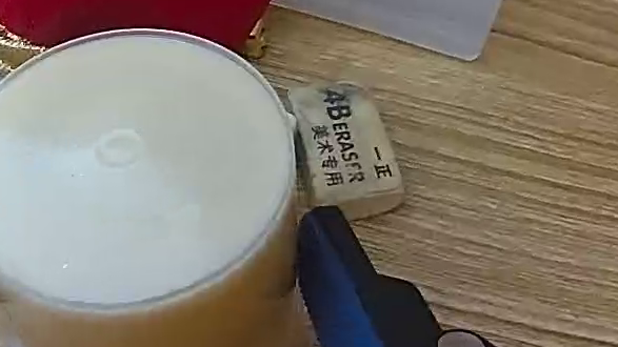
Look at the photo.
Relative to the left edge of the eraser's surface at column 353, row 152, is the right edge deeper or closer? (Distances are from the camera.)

Deeper

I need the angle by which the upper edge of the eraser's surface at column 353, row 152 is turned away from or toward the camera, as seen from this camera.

Away by 37°

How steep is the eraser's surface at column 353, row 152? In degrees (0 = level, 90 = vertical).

1°

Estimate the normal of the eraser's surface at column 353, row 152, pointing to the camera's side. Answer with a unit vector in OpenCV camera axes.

(0.10, -0.57, -0.82)

